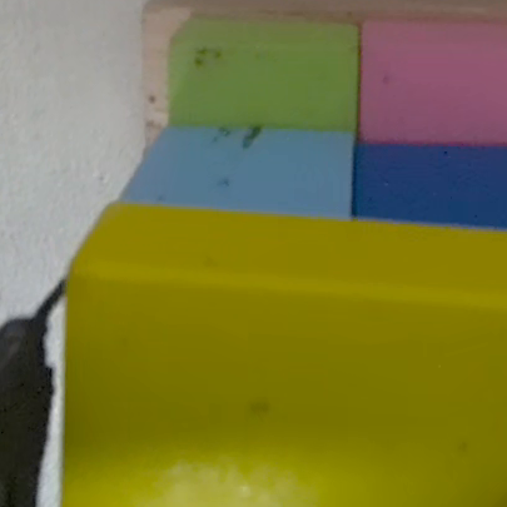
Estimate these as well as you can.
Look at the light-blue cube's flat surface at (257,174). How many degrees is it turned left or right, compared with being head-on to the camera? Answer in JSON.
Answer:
{"direction": "right", "degrees": 1}
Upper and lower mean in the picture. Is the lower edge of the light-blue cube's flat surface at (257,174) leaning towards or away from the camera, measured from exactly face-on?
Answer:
Towards.
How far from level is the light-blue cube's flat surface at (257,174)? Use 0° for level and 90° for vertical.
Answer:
90 degrees.
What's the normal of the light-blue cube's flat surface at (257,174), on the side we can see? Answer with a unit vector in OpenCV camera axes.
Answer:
[0.00, -0.88, -0.47]
